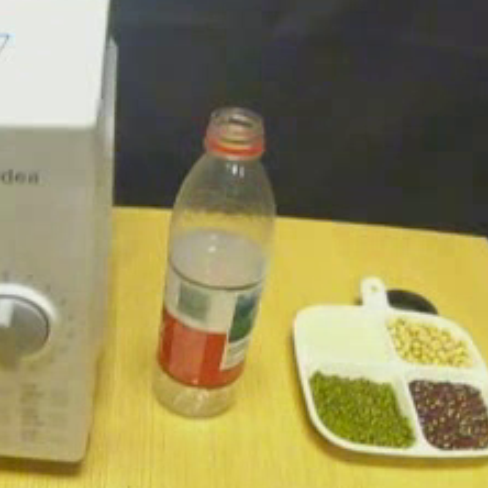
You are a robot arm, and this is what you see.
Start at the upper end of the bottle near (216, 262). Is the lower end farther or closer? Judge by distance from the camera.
farther
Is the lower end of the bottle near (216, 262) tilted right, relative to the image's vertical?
no
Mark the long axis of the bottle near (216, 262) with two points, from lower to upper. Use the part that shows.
(182, 415) and (241, 108)
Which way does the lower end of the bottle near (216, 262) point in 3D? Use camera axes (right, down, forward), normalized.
x=-0.18, y=0.91, z=0.38
